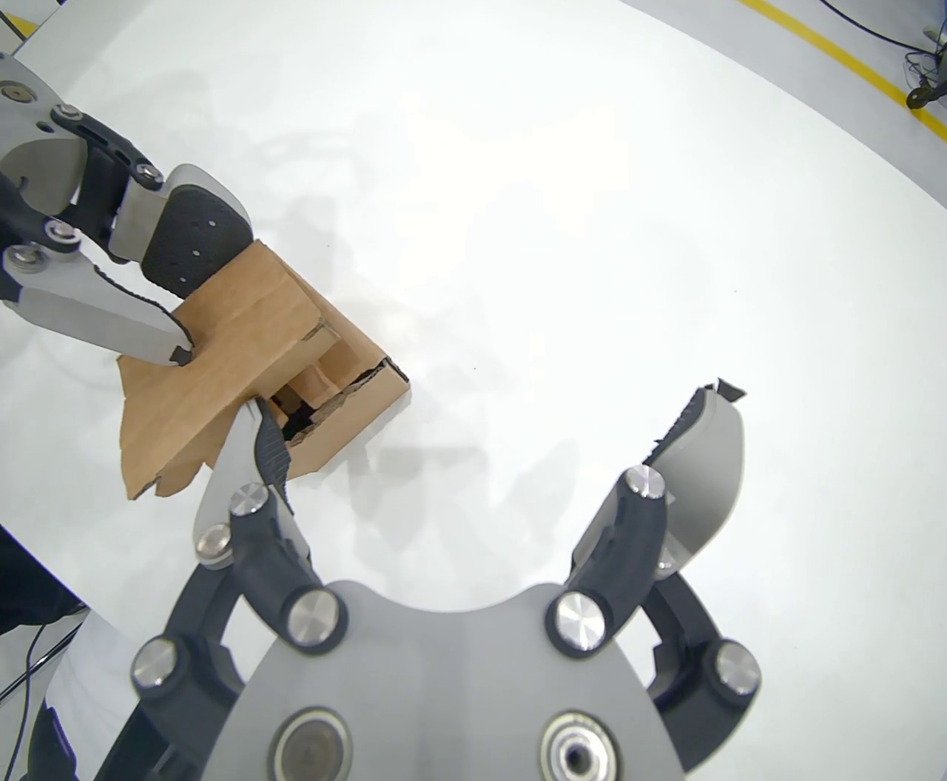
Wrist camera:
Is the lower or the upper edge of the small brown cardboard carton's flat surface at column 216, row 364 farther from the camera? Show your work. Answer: Normal (right, down, forward): x=-0.24, y=-0.37, z=-0.90
Result: The upper edge
